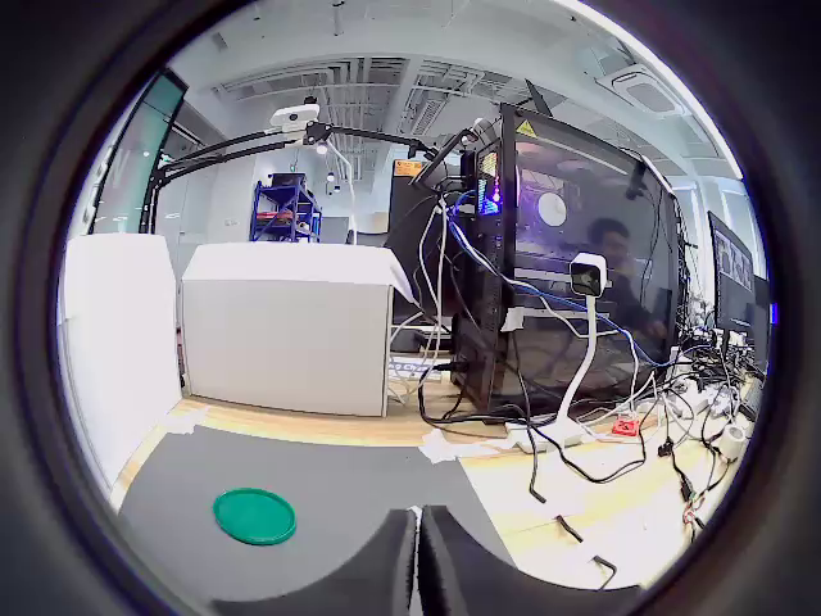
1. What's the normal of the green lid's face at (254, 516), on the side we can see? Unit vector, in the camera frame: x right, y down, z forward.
x=0.06, y=-0.99, z=-0.13
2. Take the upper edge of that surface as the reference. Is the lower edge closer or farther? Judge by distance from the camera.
Closer
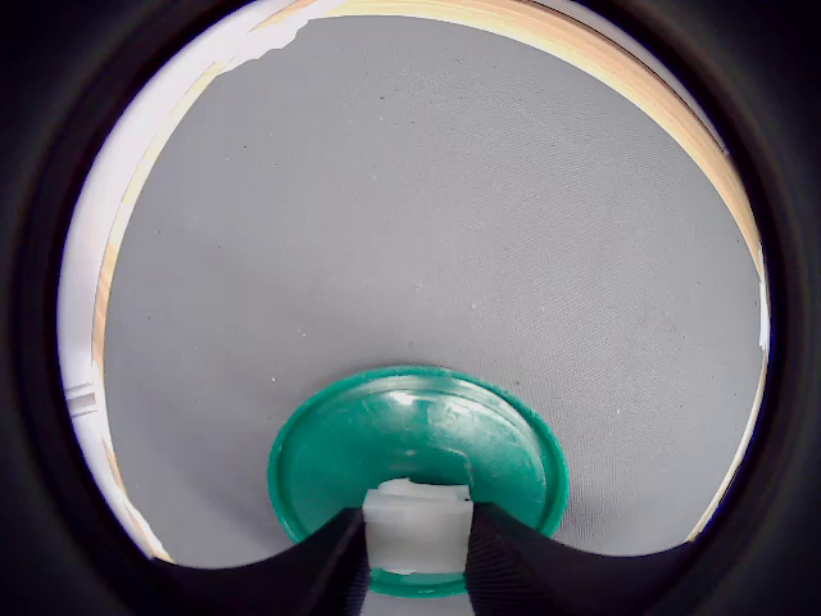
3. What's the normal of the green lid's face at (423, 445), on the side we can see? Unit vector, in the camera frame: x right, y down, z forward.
x=-0.09, y=0.00, z=-1.00
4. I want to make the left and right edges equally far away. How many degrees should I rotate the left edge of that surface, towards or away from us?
Turn it 4 degrees towards us
